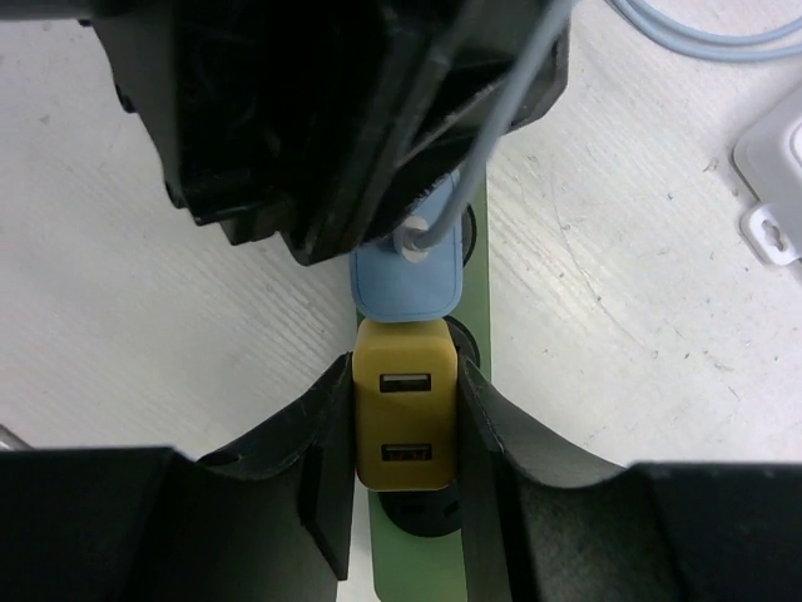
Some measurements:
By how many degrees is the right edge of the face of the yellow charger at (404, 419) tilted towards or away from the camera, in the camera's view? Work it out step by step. Normal (right, down, forward): (0.01, 0.11, -0.99)
Result: 1° away
